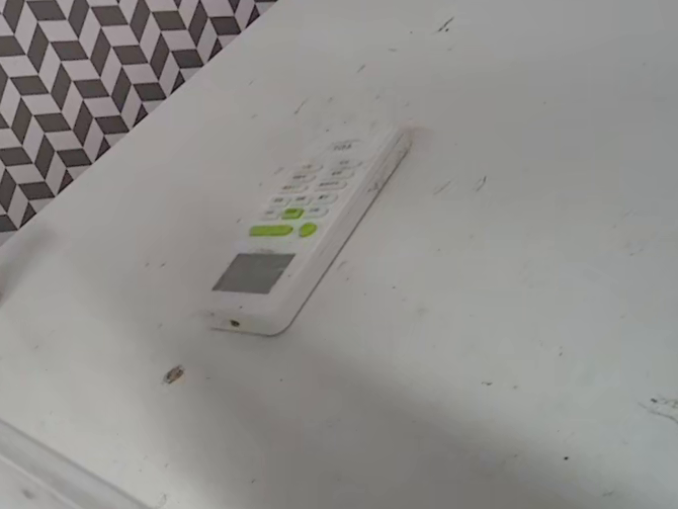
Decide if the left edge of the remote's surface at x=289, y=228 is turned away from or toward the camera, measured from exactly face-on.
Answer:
away from the camera
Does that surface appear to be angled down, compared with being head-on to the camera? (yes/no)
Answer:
no
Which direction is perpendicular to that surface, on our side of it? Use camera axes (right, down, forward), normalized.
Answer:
(-0.35, -0.75, -0.57)
